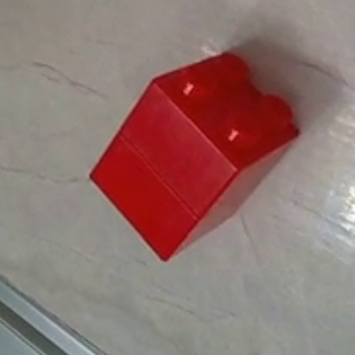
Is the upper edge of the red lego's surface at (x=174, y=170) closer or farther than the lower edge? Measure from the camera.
closer
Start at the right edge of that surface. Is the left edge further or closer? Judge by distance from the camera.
further
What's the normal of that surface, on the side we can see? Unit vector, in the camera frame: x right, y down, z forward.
[-0.58, 0.33, -0.74]
